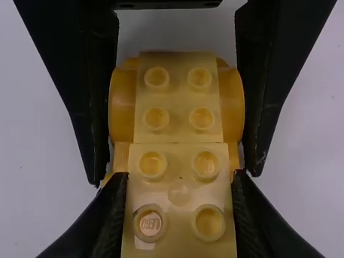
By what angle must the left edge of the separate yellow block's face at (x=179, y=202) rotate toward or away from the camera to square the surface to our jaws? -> turn it away from the camera by 3 degrees
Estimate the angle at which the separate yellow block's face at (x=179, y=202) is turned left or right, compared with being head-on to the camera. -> right by 2 degrees
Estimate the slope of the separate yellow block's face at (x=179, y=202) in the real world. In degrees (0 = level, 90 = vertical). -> 2 degrees
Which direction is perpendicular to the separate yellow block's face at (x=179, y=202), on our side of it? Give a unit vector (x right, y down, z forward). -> [0.01, -0.35, -0.94]
